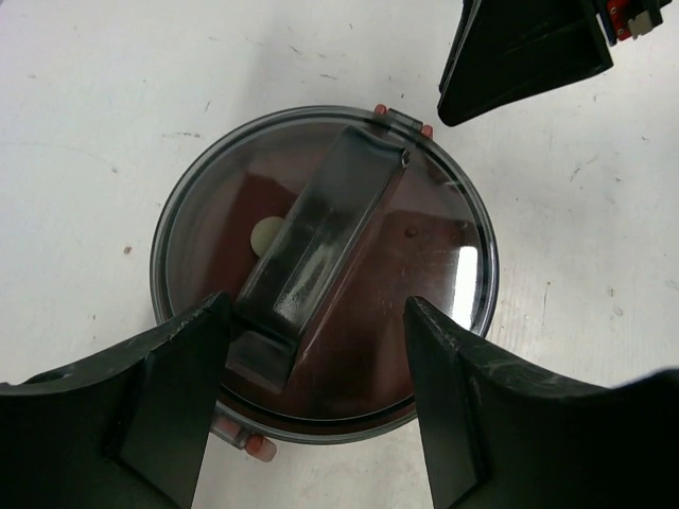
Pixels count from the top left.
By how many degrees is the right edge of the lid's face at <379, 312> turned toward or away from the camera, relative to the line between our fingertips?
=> toward by 2 degrees
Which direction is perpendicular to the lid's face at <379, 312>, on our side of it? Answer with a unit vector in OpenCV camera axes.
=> (-0.02, -0.26, -0.96)
